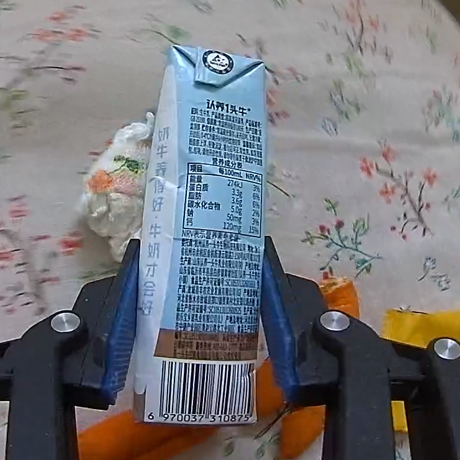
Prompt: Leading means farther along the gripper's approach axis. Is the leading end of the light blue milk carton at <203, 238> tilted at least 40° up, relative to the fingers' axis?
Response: Yes.

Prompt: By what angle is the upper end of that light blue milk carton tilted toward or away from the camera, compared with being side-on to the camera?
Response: Away by 7°.

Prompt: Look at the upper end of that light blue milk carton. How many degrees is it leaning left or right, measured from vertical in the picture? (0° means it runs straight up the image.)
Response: Right by 5°.

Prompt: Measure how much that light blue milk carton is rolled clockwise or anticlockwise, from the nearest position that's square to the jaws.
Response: Clockwise by 5°.

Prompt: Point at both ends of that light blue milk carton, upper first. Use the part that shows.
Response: <218, 48> and <187, 426>

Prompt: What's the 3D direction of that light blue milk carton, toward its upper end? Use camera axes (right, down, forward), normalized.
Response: x=0.07, y=-0.99, z=0.12

